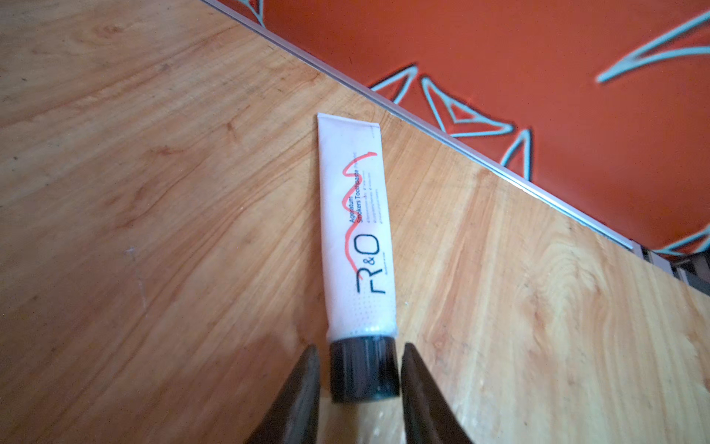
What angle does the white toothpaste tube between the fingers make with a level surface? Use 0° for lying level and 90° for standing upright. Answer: 6°.
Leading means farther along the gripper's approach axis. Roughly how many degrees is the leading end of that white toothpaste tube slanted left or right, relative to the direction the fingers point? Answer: 4° left.
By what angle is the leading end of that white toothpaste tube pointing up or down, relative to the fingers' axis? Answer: 26° up.
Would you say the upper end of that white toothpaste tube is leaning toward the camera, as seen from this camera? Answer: No.
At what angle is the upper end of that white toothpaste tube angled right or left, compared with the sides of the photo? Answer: 4° left.
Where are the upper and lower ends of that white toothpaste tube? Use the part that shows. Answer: column 345, row 111 and column 368, row 400
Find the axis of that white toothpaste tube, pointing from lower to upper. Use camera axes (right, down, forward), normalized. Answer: x=-0.07, y=-0.80, z=0.59
